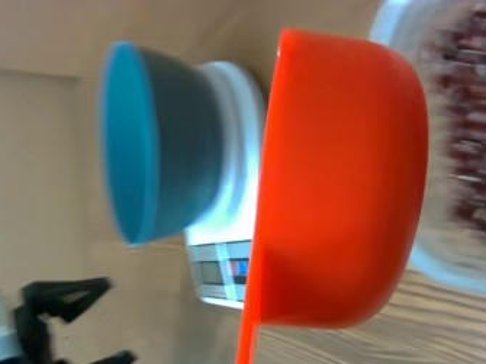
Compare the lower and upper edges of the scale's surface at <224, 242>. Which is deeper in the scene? the lower edge
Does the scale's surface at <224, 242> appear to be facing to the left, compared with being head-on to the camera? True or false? true
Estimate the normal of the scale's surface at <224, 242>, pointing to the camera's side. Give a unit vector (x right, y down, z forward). x=-0.86, y=0.15, z=-0.49
